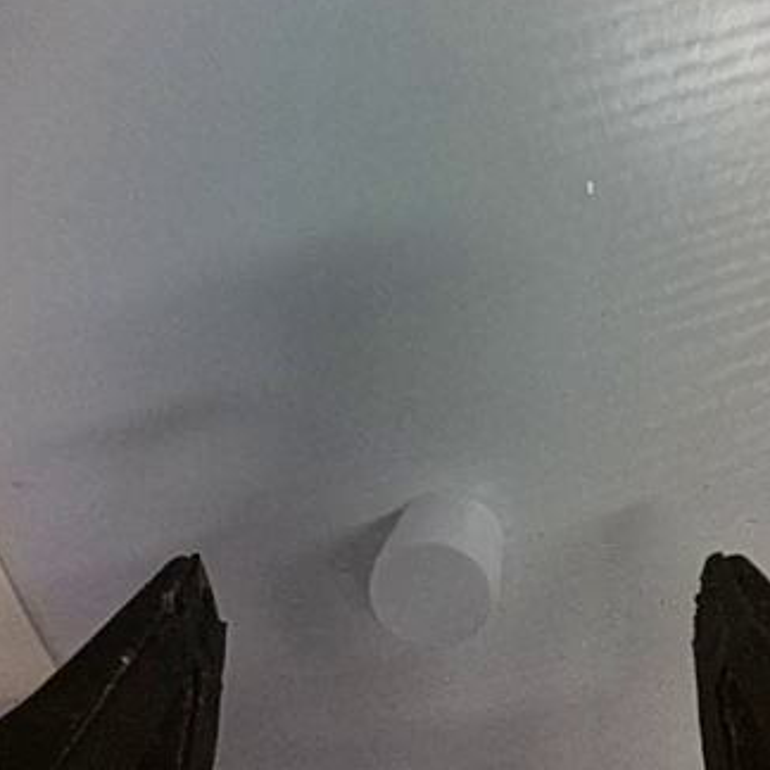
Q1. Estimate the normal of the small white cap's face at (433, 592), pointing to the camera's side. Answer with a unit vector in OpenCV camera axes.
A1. (-0.18, 0.11, -0.98)

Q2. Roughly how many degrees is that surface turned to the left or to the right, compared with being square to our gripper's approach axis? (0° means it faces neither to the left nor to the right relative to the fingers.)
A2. 5 degrees left

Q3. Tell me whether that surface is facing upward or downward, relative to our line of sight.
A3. down

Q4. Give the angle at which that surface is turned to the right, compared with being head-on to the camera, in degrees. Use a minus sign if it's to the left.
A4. -7

